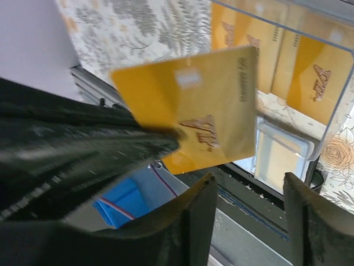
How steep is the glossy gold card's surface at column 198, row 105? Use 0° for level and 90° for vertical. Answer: 54°
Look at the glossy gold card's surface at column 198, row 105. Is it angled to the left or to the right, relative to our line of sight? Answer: To the right
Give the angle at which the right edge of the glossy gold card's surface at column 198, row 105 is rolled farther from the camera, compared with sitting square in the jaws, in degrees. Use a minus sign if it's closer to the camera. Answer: 16
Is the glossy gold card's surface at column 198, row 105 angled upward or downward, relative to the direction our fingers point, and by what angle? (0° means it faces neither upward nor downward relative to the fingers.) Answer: 3° upward
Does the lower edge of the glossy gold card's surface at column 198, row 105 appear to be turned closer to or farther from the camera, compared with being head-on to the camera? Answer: Farther from the camera
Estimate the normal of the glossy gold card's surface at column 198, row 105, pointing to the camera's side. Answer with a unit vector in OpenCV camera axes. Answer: [0.07, 0.67, -0.74]
